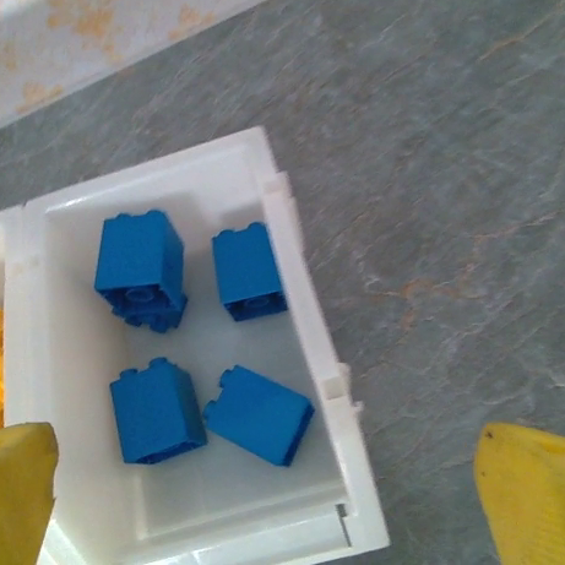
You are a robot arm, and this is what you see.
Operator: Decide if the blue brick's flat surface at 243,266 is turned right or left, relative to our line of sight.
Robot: left
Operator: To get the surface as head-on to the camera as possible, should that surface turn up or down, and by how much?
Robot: turn it down by 25 degrees
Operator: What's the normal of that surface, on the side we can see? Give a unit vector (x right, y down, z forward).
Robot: x=-0.16, y=-0.38, z=-0.91
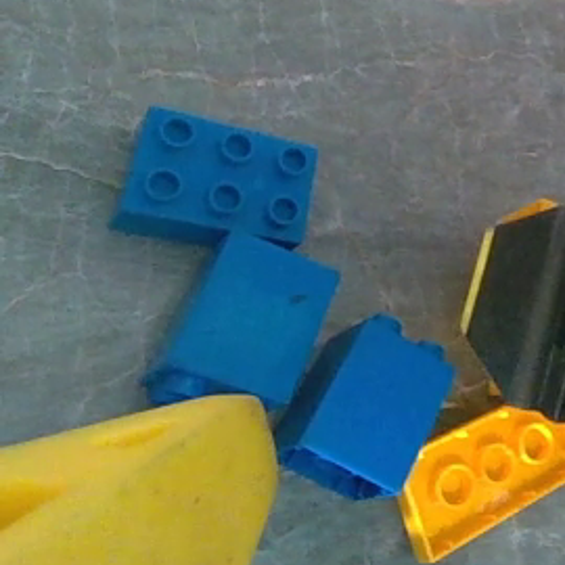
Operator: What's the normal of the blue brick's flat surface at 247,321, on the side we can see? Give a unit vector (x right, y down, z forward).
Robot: x=0.28, y=-0.22, z=-0.93
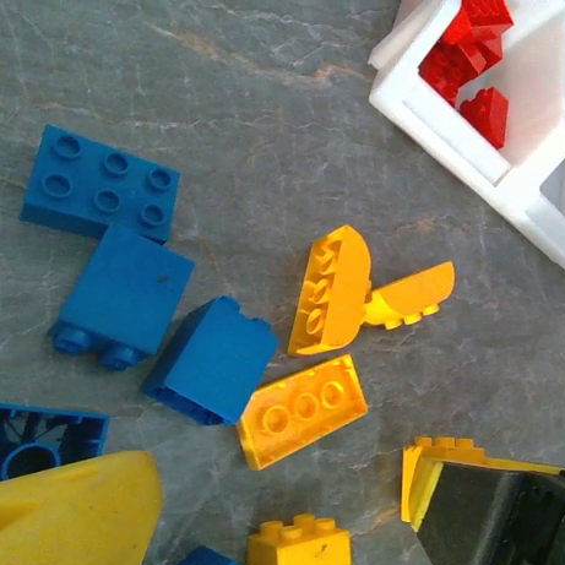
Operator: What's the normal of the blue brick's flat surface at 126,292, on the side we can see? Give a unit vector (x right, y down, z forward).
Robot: x=0.47, y=-0.24, z=-0.85
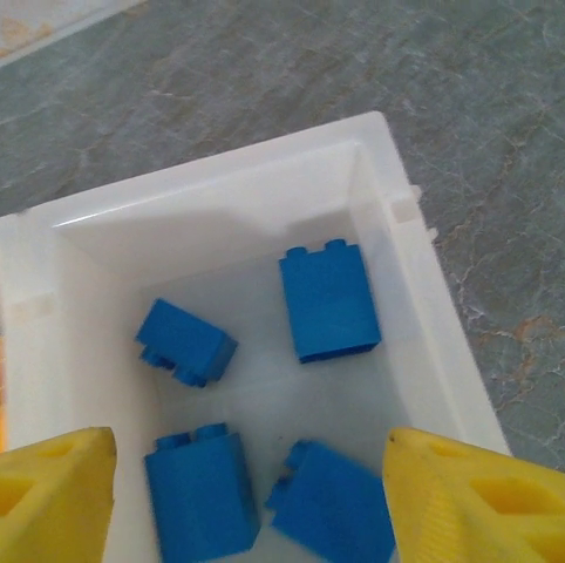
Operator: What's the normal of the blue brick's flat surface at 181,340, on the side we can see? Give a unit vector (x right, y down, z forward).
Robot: x=-0.05, y=-0.24, z=-0.97
